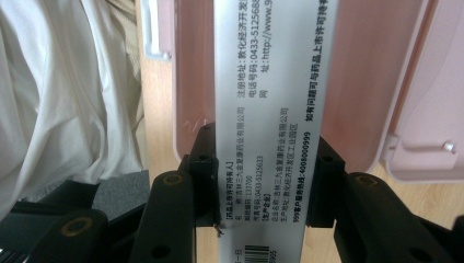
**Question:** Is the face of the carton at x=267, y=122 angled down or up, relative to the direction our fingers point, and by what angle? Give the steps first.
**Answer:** Normal (right, down, forward): (-0.04, 0.37, -0.93)
Fingers: (-0.01, -0.30, 0.96)
Result: down by 4°

